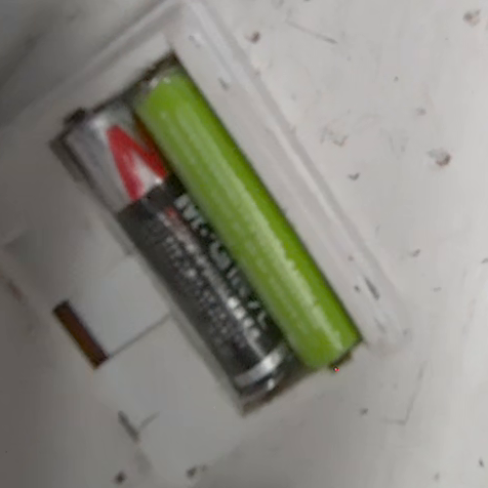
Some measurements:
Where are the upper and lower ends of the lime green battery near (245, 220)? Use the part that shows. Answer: (148, 76) and (340, 360)
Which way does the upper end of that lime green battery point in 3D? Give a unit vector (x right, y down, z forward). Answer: [-0.58, -0.80, -0.13]
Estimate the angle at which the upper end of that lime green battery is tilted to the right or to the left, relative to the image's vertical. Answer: left by 34 degrees
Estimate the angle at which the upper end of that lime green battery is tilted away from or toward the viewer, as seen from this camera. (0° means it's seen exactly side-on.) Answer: toward by 6 degrees
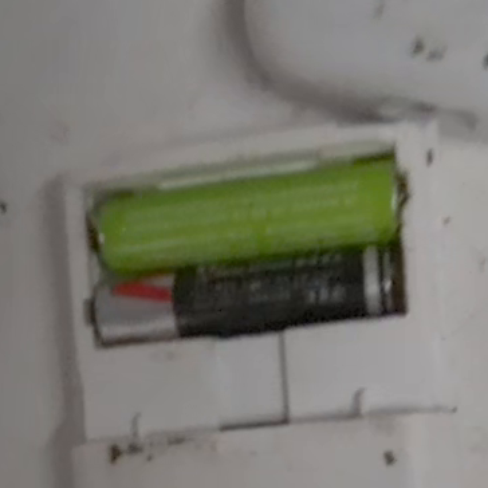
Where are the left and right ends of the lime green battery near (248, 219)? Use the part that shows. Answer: (95, 243) and (399, 195)
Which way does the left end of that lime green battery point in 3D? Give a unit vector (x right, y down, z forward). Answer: [-0.96, 0.14, 0.25]
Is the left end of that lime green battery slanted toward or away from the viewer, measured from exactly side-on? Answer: away
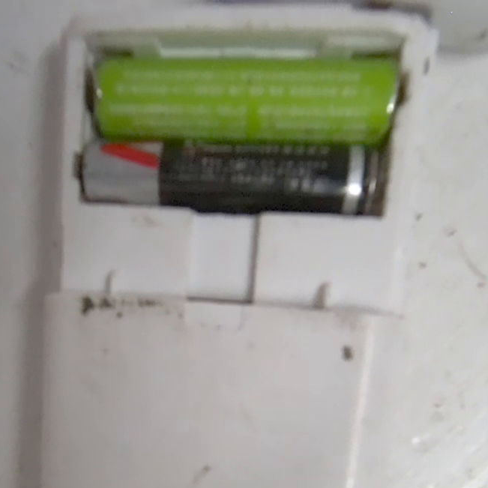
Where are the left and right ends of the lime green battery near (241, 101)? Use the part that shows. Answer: (93, 97) and (395, 104)
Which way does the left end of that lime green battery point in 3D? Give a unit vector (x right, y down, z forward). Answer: [-1.00, -0.07, 0.07]
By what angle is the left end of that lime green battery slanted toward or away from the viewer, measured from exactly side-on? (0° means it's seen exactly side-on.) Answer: away by 5 degrees
